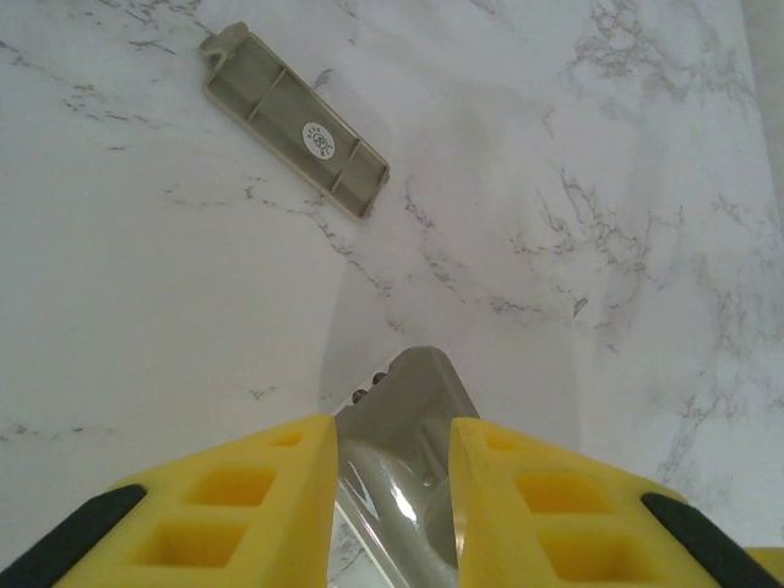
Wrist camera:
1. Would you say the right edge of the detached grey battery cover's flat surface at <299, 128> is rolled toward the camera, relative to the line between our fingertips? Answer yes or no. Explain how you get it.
Normal (right, down, forward): [0.64, -0.13, -0.76]
Line between the fingertips: [1.00, 0.01, -0.01]
Result: No
